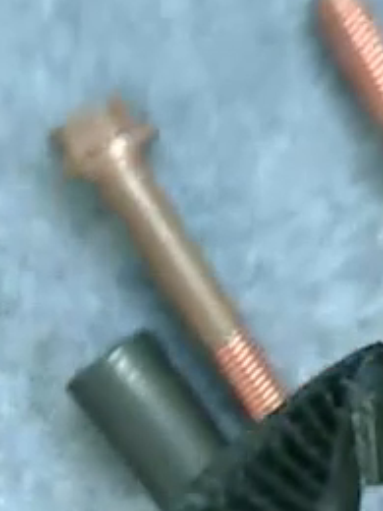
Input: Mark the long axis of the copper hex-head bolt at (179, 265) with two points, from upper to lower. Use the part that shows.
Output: (82, 109) and (271, 412)
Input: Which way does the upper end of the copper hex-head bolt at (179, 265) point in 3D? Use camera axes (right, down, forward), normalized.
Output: [-0.51, -0.86, -0.09]
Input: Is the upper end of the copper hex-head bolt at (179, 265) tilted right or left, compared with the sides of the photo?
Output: left
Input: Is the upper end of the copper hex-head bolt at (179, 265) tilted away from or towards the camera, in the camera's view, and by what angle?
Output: 6 degrees towards the camera
